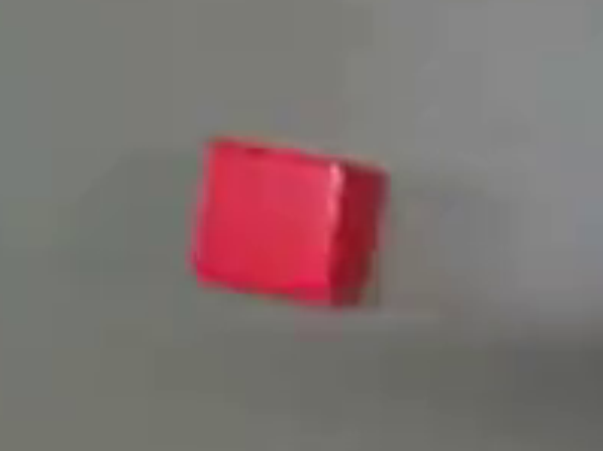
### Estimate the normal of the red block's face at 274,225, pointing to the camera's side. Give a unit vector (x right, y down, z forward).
x=-0.35, y=0.00, z=-0.94

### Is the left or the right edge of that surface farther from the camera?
left

